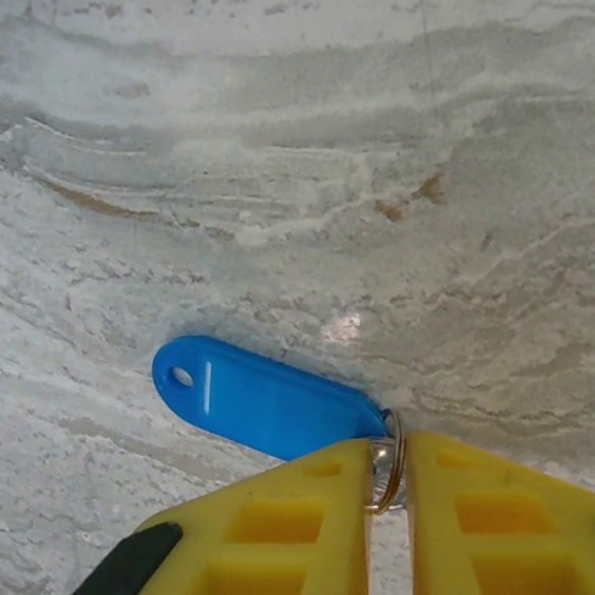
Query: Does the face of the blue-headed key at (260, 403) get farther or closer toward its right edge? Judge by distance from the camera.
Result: Closer
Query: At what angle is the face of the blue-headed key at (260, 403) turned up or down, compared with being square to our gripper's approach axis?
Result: 7° up
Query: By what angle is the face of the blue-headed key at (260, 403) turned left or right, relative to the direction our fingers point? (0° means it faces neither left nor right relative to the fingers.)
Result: 15° left
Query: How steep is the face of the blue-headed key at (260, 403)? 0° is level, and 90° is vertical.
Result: 3°
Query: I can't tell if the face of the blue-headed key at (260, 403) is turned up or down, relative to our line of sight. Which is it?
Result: Down
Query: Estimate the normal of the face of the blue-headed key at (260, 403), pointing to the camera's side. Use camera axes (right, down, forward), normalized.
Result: (-0.40, 0.38, -0.84)
